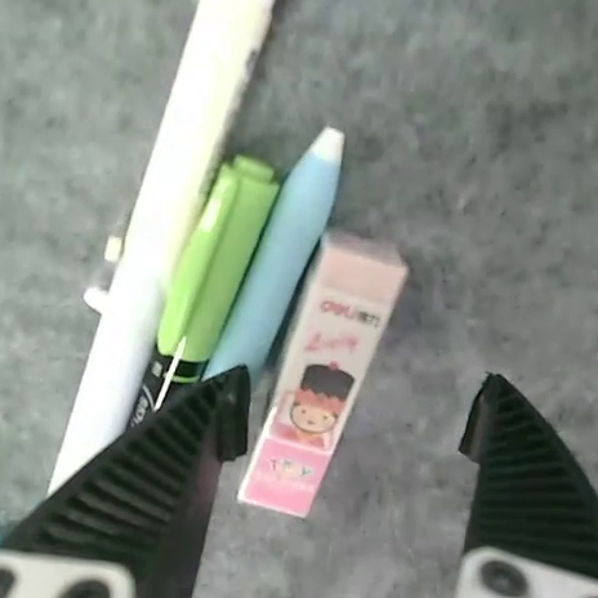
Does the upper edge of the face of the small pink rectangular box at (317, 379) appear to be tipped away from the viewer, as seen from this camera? No.
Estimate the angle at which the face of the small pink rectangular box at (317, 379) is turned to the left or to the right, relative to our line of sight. 4 degrees to the right.
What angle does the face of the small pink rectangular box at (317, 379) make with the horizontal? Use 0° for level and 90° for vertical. 4 degrees.
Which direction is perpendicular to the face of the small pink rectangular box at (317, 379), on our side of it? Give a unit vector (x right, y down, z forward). x=0.04, y=0.32, z=-0.95
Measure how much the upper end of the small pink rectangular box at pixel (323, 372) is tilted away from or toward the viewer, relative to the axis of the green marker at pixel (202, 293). 2 degrees toward the viewer.
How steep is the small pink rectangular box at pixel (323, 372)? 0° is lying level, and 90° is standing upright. 3 degrees.
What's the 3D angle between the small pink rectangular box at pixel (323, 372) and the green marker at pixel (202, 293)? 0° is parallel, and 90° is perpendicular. 7 degrees.
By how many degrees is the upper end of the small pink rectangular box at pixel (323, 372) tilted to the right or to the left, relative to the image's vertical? 20 degrees to the right.
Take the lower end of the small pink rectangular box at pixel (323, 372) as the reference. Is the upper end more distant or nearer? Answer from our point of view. Nearer.
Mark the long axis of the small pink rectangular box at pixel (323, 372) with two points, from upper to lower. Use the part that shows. (371, 238) and (271, 514)
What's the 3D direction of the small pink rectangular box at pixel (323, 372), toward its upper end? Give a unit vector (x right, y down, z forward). x=0.30, y=-0.91, z=-0.30
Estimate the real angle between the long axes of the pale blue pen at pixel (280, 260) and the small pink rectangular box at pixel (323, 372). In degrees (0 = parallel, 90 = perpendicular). 6 degrees.
